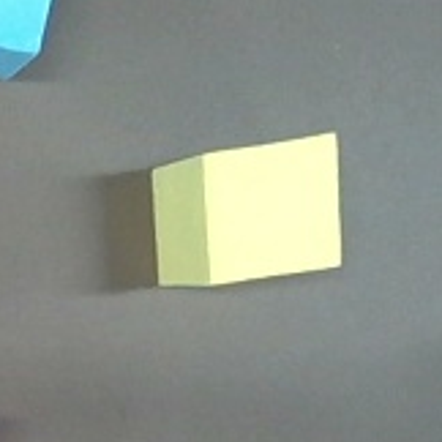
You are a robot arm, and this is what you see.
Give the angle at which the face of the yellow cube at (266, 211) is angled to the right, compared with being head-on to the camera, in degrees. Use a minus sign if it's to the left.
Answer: 25
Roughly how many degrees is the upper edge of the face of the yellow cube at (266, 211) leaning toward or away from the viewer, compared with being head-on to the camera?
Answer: 3° away
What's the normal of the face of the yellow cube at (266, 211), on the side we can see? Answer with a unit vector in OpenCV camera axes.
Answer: [0.40, -0.04, -0.92]
